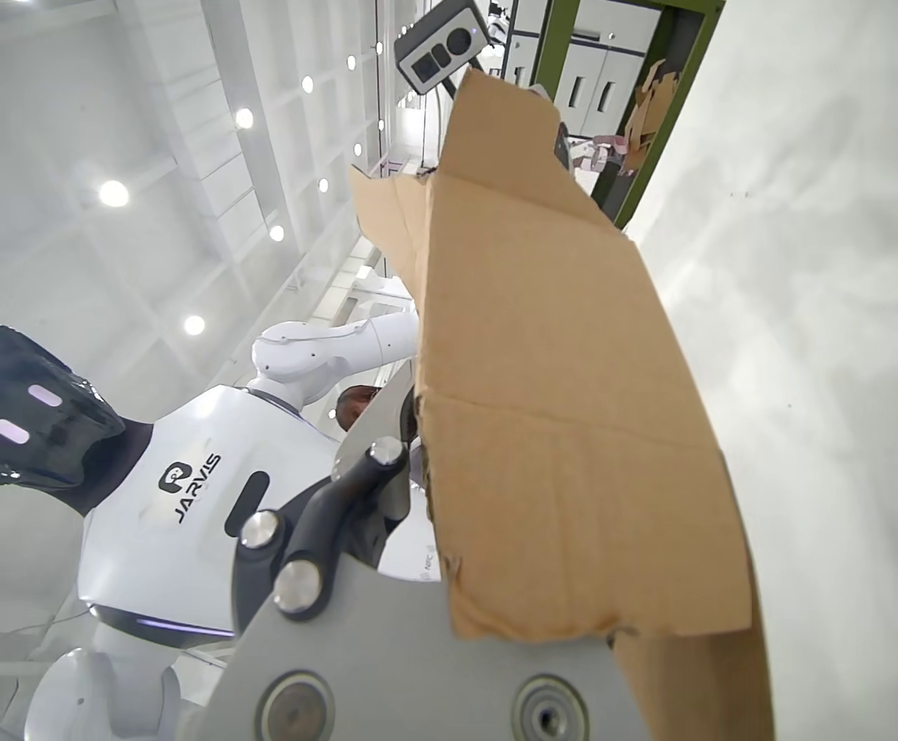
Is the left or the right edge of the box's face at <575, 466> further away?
right

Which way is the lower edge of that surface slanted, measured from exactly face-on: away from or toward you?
toward

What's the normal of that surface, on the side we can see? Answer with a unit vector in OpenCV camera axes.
(0.22, -0.44, -0.87)

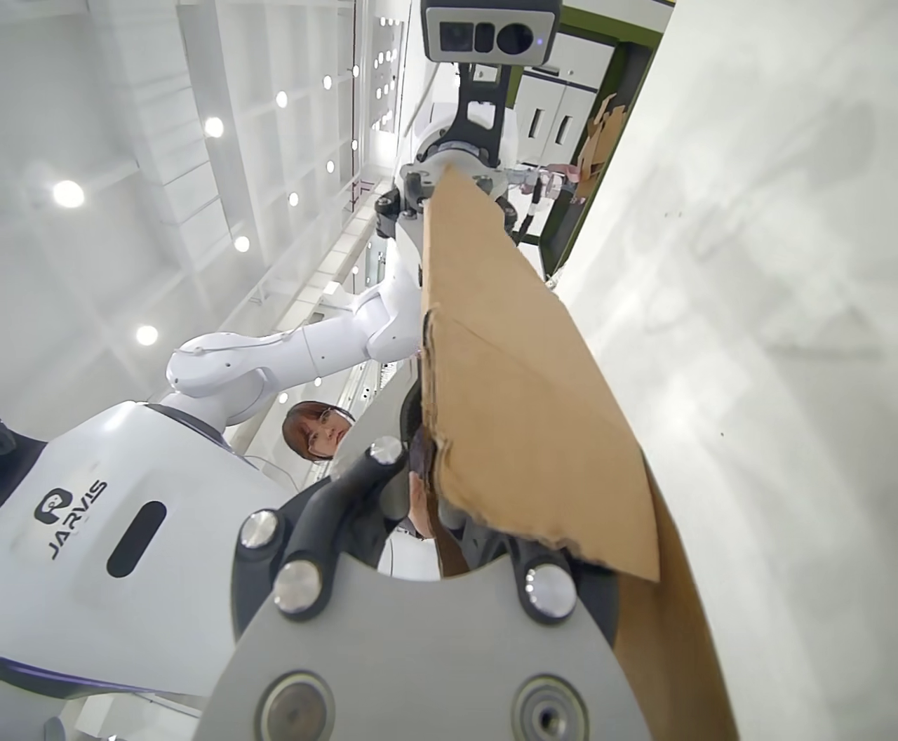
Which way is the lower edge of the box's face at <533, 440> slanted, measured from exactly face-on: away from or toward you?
toward

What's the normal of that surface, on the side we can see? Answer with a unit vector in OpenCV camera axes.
(0.36, -0.49, -0.79)

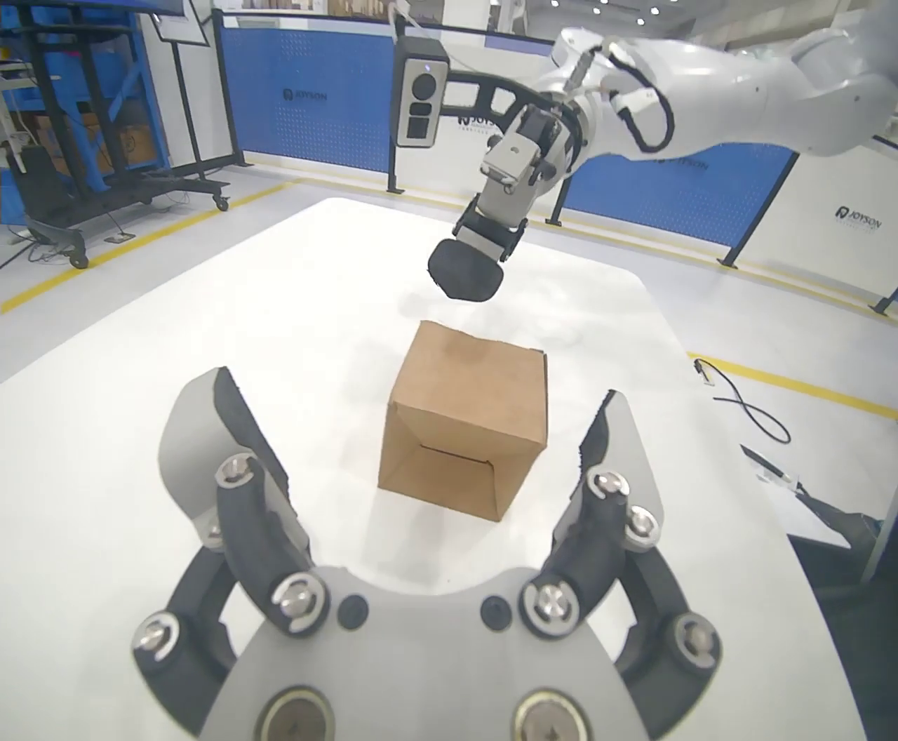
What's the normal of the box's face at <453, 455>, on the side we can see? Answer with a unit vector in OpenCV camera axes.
(-0.16, 0.61, -0.78)

